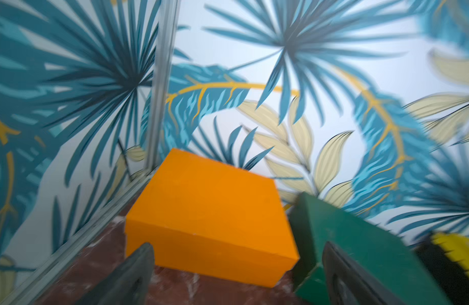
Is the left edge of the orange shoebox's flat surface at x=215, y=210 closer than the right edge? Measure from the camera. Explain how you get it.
Normal (right, down, forward): (0.34, -0.82, -0.46)
Result: yes

